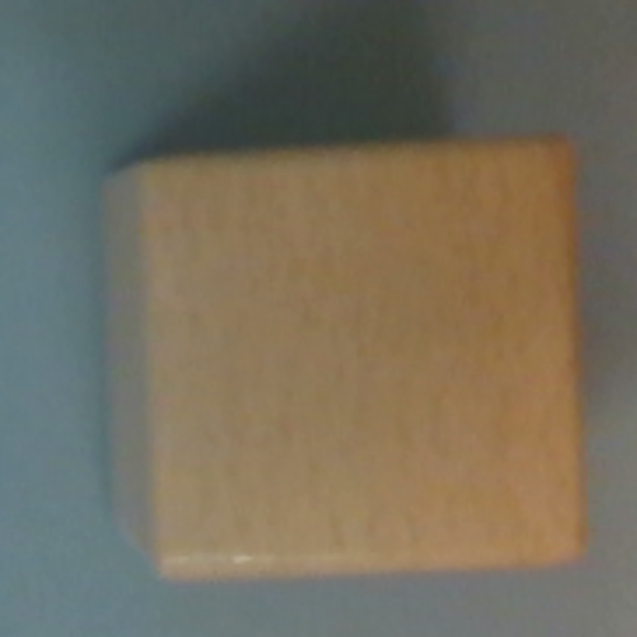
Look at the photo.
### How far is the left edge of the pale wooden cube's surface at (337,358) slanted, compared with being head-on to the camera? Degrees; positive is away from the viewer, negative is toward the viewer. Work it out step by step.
Normal (right, down, forward): (0.20, 0.02, -0.98)
Result: -12

